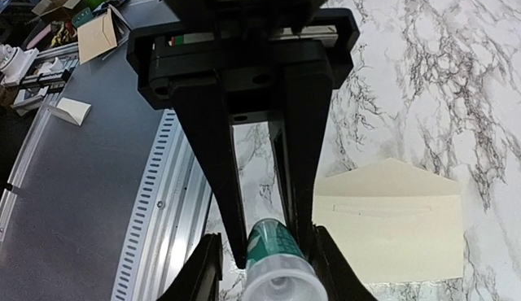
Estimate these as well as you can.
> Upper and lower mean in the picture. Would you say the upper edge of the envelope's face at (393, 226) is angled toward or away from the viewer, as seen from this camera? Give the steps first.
Normal (right, down, forward): x=-0.20, y=-0.42, z=-0.88
Result: away
